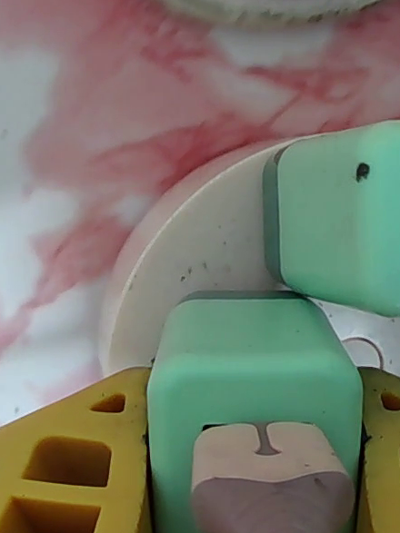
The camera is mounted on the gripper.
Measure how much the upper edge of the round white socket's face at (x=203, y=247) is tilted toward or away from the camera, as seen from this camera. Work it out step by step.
Normal (right, down, forward): (-0.07, 0.16, -0.98)
Result: 7 degrees toward.
